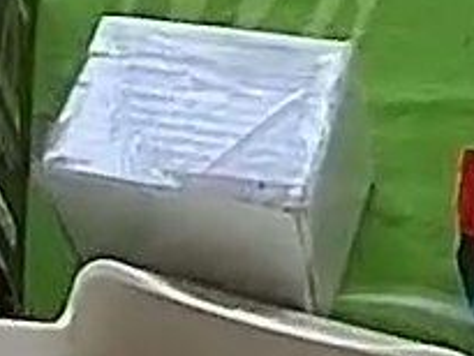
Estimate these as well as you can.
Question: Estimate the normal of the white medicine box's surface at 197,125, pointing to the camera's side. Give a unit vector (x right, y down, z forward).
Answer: [-0.15, -0.54, -0.83]

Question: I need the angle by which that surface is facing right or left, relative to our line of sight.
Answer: left by 12°

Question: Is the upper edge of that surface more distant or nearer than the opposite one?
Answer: more distant

